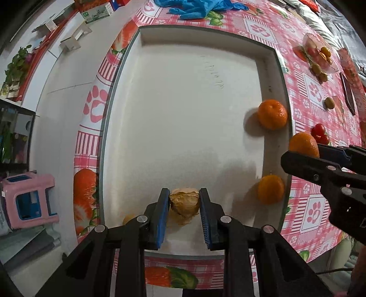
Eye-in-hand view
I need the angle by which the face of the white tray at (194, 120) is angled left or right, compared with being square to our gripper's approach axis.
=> right by 1°
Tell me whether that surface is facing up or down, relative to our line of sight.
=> up
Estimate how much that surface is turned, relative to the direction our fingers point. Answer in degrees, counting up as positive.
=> 17
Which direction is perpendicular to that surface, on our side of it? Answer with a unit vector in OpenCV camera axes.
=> x=0.02, y=-0.09, z=-1.00
